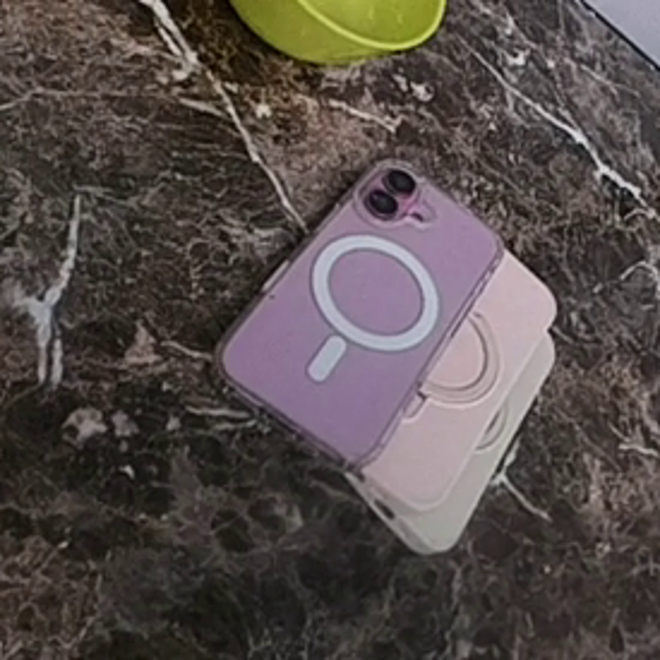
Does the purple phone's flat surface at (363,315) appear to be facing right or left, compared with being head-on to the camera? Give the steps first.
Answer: Normal (right, down, forward): x=0.35, y=-0.47, z=-0.81
Result: Right
